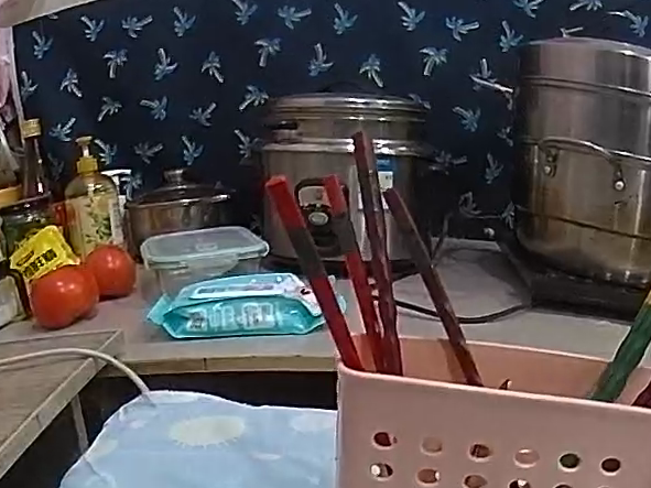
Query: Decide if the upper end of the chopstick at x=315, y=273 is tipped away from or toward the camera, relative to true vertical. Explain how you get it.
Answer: Ends: upper x=272, y=176; lower x=356, y=372
Axis, lower to upper (right, down, forward): [-0.33, -0.87, -0.37]
Up: [0.00, -0.98, -0.20]
Result: toward
